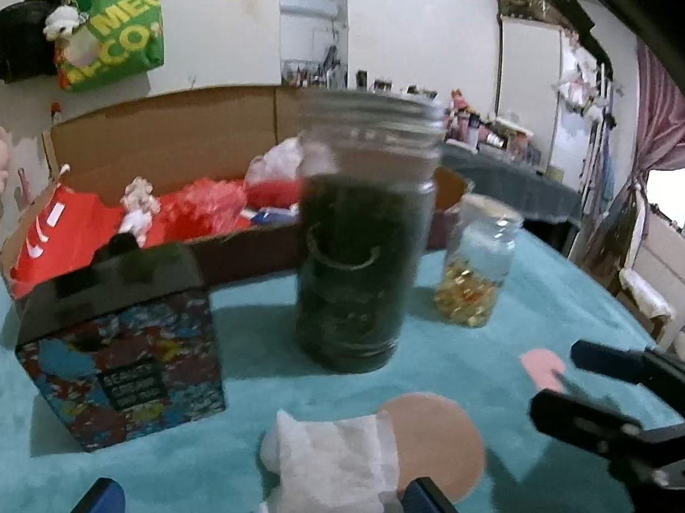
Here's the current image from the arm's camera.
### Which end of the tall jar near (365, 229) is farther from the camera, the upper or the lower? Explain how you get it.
Ends: upper (375, 88); lower (344, 372)
Axis, lower to upper (right, down, forward): x=0.10, y=-0.90, z=-0.41
Result: Lower

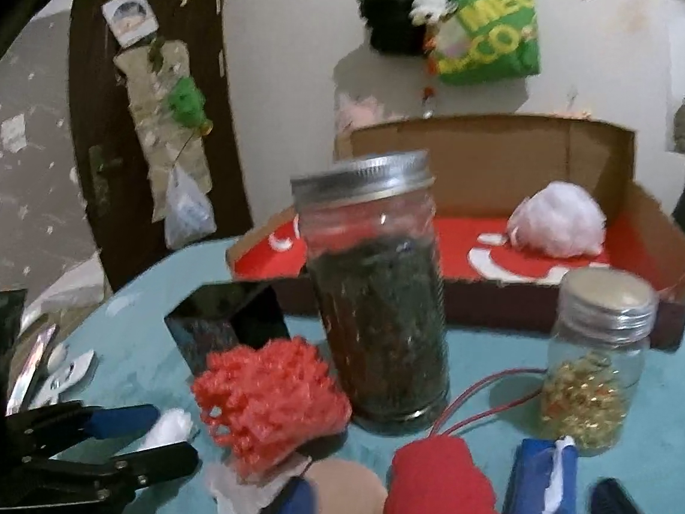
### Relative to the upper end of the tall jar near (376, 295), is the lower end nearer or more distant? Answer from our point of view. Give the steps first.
Ends: lower (407, 431); upper (351, 160)
Axis, upper to lower (right, down, forward): x=0.23, y=0.92, z=0.31
Result: More distant

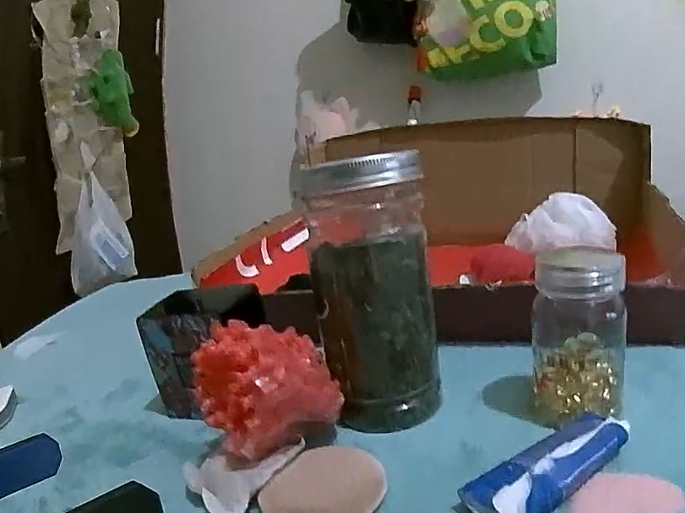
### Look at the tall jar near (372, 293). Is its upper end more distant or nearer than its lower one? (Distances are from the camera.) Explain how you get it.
Ends: upper (359, 156); lower (395, 431)
Axis, lower to upper (right, down, forward): x=-0.15, y=-0.97, z=-0.19
Result: Nearer

